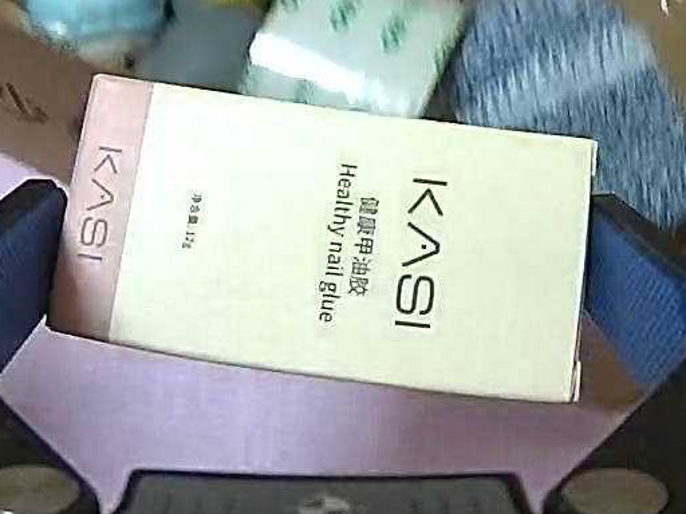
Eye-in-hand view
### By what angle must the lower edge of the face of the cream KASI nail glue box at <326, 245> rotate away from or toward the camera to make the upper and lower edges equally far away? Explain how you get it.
Normal (right, down, forward): [-0.02, -0.17, -0.98]
Result: turn it 11 degrees away from the camera

